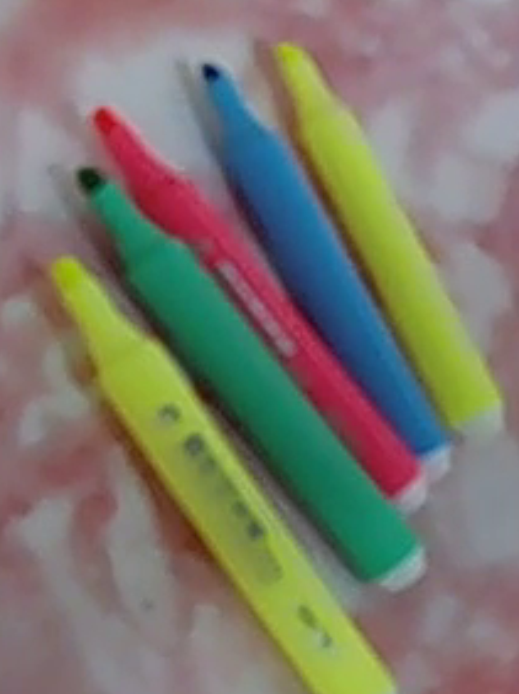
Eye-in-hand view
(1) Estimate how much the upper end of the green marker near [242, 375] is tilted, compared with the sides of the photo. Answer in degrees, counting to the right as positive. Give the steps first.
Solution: Ends: upper [80, 167]; lower [408, 583]
Result: -38
